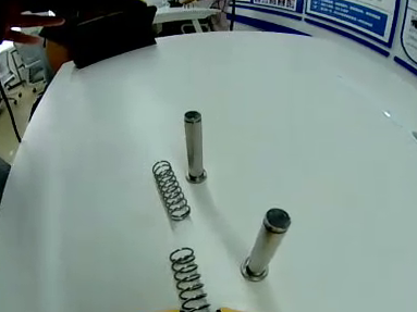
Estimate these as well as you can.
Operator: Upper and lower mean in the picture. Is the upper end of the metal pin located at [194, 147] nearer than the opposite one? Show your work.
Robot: Ends: upper [192, 111]; lower [197, 183]
Axis, lower to upper (right, down, forward): (-0.01, -0.76, -0.65)
Result: Yes.
